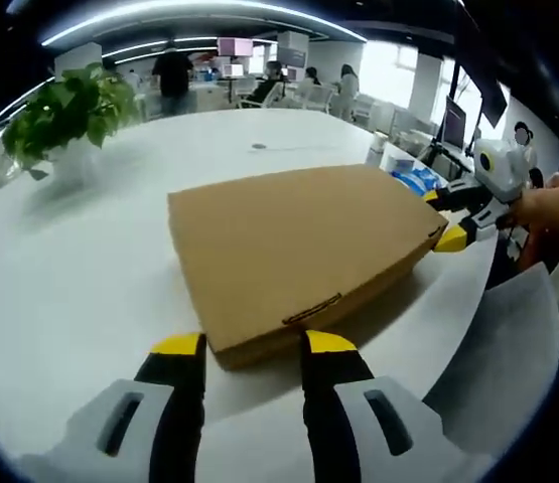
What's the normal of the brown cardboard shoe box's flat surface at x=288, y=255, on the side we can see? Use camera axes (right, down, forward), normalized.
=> x=0.14, y=-0.69, z=-0.71
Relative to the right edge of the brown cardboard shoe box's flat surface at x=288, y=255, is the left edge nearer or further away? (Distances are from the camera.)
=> Nearer
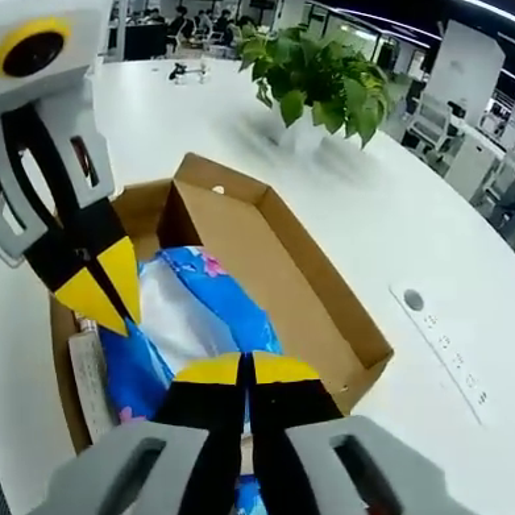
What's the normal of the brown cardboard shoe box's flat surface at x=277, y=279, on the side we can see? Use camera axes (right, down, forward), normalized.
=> x=0.61, y=-0.66, z=-0.45
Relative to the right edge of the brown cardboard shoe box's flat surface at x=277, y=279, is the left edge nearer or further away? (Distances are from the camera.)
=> Nearer
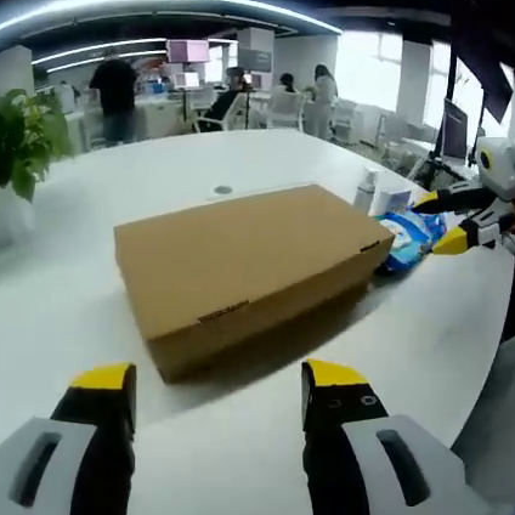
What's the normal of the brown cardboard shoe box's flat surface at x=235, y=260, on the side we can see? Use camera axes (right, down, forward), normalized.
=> x=0.09, y=-0.77, z=-0.63
